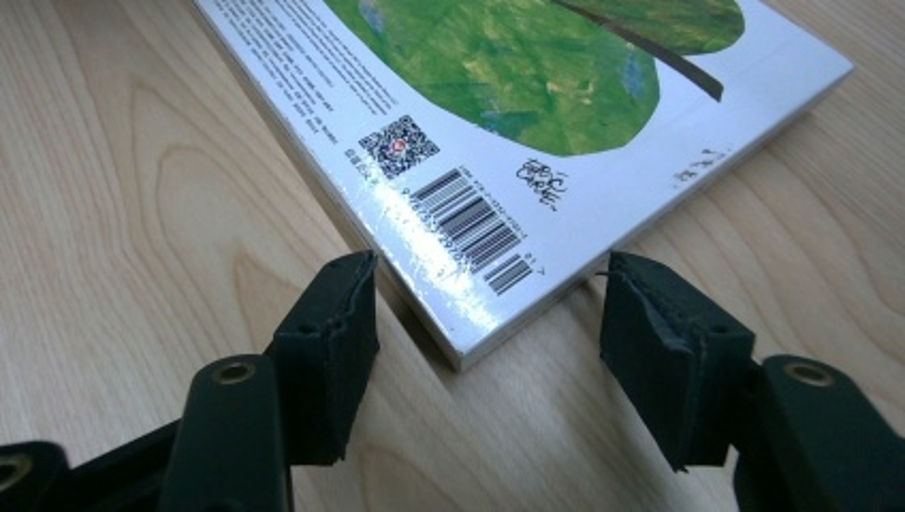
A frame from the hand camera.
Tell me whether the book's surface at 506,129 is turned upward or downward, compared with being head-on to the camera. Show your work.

Normal (right, down, forward): x=-0.03, y=-0.40, z=-0.92
Result: Up.

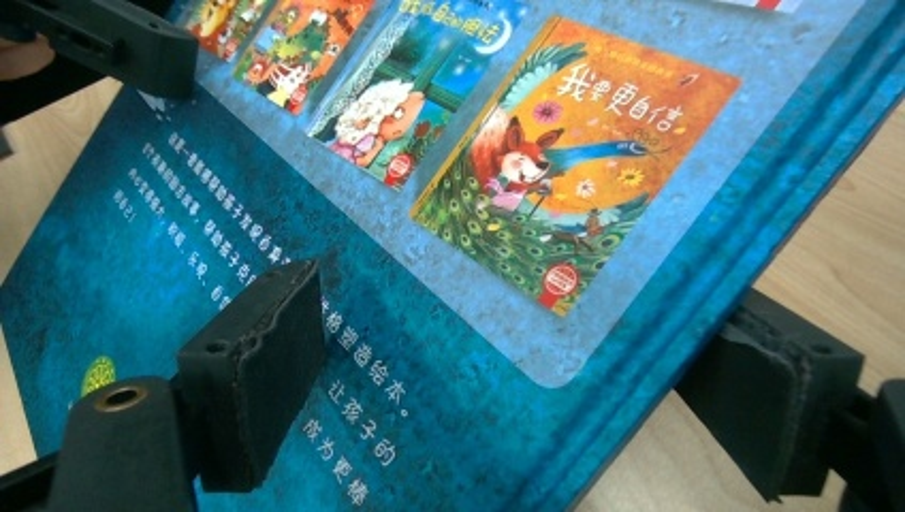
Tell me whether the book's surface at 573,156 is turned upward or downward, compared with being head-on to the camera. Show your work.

Normal (right, down, forward): x=-0.46, y=-0.21, z=-0.86
Result: Up.

